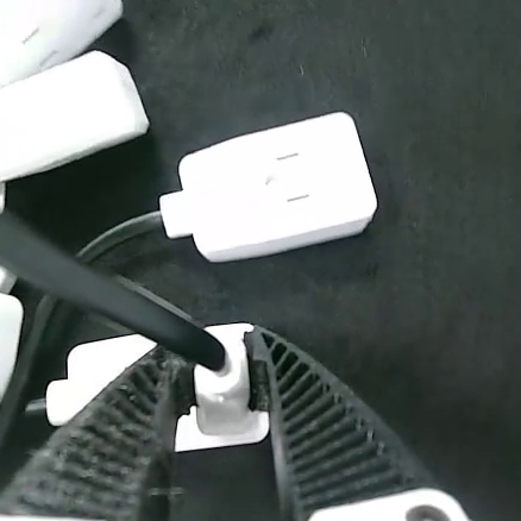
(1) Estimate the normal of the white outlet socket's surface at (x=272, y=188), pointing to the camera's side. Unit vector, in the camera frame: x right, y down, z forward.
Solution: [-0.06, -0.10, -0.99]
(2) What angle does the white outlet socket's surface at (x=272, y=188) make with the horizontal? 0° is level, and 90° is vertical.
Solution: 8°
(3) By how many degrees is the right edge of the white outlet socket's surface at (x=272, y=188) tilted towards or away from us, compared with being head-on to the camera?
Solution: Towards by 2°
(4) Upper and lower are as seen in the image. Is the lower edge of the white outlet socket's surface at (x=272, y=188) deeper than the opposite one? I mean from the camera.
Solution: No
